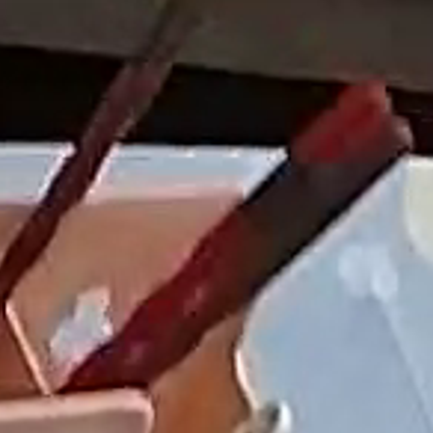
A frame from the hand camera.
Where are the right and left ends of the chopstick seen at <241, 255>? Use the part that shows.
<398, 101> and <81, 406>
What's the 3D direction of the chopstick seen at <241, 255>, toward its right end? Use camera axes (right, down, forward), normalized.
[0.66, -0.65, -0.37]
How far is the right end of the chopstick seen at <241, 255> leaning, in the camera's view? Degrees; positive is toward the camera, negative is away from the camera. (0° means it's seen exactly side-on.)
23
